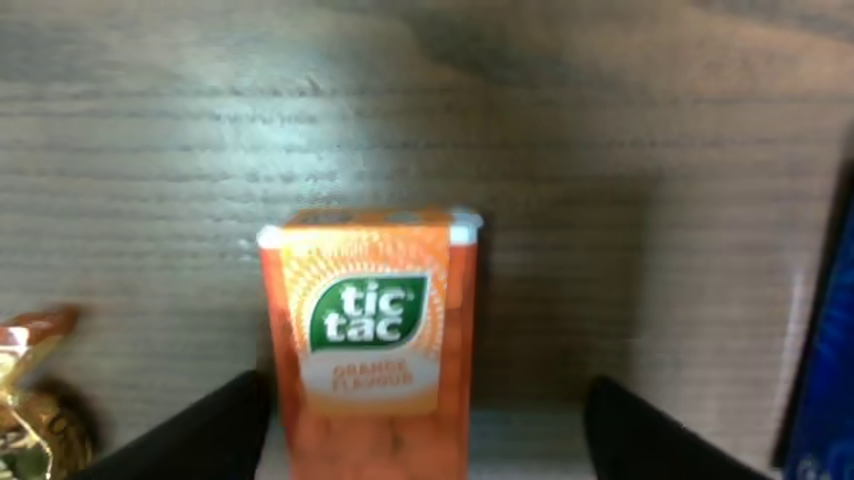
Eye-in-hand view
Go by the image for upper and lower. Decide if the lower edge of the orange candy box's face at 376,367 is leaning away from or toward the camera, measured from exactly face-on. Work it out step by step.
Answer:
Normal (right, down, forward): x=0.08, y=0.28, z=-0.96
Result: Away.
